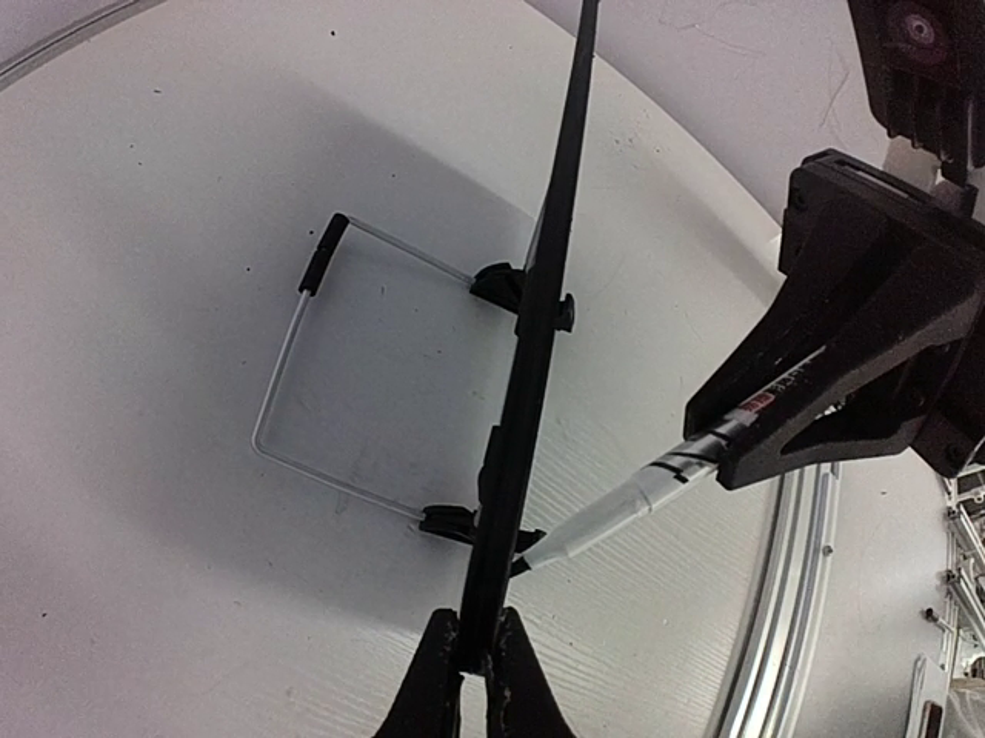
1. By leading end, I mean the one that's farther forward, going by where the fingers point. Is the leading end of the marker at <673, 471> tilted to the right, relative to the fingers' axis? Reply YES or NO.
YES
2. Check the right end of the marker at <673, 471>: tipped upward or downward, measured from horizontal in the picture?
up
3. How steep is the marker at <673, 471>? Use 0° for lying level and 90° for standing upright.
32 degrees
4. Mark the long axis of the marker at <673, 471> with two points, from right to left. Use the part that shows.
<824, 350> and <513, 577>
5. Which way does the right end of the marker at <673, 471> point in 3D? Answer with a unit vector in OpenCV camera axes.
[0.84, -0.54, 0.05]
